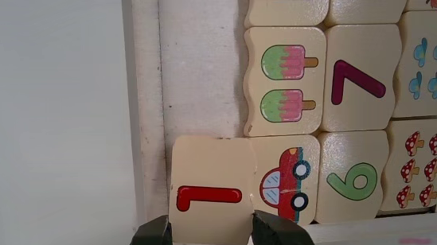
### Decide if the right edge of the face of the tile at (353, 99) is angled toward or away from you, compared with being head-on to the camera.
away

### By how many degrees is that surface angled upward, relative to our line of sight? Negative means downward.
-2

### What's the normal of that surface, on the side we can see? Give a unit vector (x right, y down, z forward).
[0.25, 0.07, -0.97]

